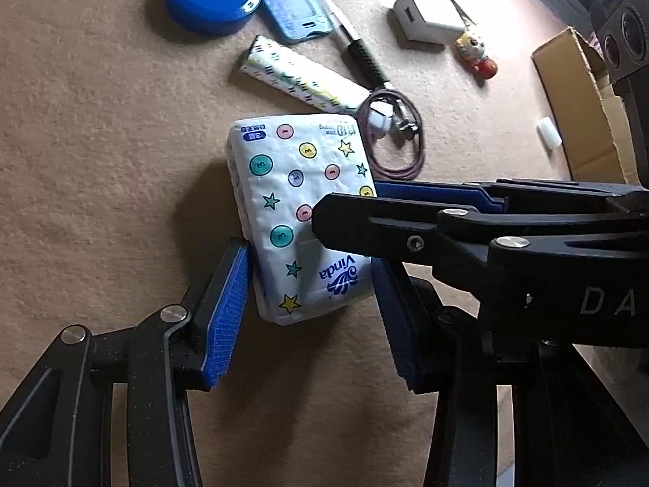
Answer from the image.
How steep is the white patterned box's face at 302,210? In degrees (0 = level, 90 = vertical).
5°
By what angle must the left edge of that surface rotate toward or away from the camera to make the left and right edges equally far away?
Turn it 22° away from the camera
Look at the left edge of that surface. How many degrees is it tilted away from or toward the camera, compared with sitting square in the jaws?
23° toward
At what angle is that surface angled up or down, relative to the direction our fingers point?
32° up
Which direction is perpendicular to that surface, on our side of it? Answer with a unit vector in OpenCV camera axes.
x=0.43, y=-0.04, z=-0.90
